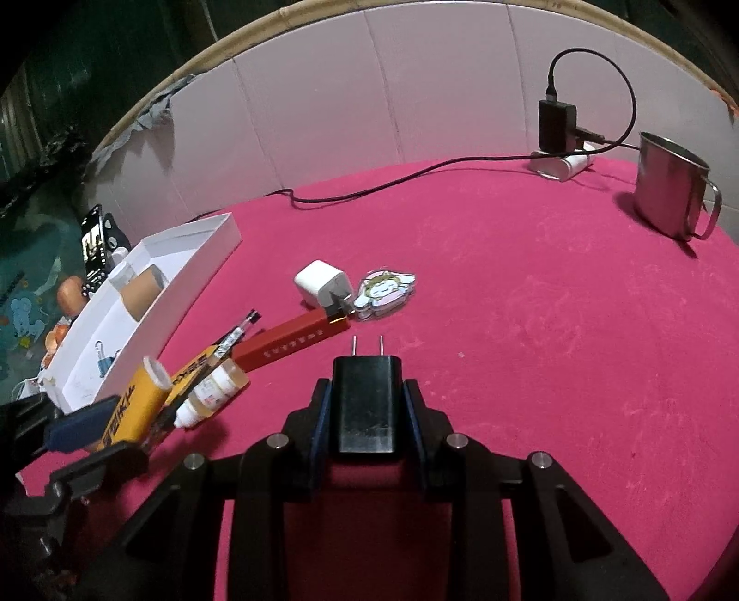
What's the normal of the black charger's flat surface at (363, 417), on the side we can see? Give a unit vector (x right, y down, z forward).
x=-0.03, y=-0.53, z=-0.85
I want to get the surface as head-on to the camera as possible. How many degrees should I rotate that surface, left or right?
turn it 3° right
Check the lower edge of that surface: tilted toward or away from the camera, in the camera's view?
toward the camera
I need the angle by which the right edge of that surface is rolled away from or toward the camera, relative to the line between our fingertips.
2° toward the camera
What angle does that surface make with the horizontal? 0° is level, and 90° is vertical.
18°
